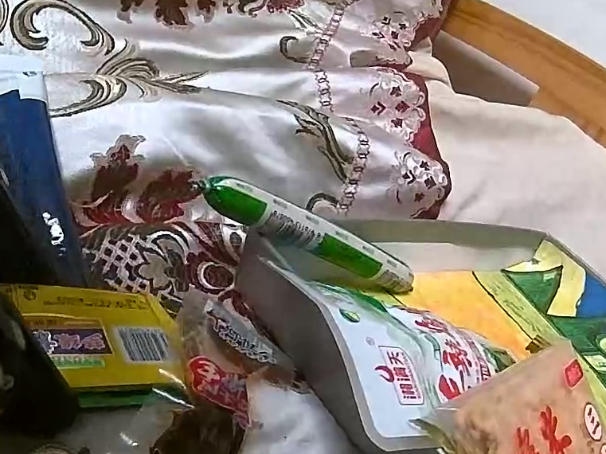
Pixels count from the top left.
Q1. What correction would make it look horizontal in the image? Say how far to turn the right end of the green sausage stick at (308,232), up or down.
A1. turn it up by 26°

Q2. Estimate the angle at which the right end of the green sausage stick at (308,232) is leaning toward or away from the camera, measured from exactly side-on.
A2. away by 42°

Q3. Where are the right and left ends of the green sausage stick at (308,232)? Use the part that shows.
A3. (413,286) and (201,183)

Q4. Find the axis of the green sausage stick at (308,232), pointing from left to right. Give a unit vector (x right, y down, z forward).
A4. [0.70, 0.34, 0.63]

